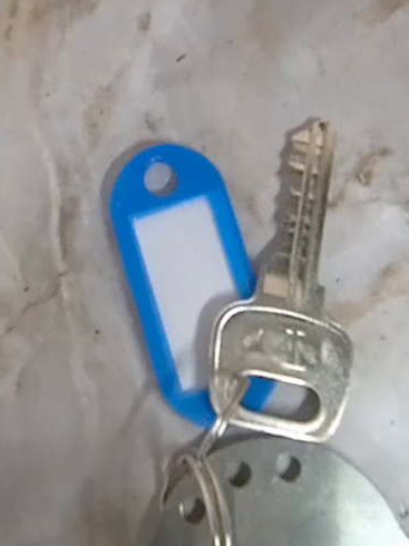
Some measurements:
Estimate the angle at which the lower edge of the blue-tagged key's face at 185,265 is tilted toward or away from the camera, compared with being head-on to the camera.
toward by 6°
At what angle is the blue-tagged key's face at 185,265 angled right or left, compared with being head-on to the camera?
right by 3°
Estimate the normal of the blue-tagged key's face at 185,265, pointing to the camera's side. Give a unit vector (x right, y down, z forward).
(0.07, -0.09, -0.99)
